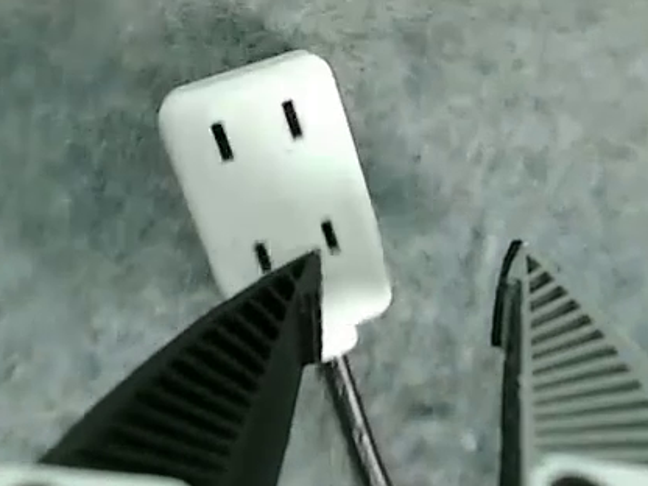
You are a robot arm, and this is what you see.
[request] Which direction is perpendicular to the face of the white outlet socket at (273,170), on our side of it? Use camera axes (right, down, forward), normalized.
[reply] (0.11, 0.27, -0.96)
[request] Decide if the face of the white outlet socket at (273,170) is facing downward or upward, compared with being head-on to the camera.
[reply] downward
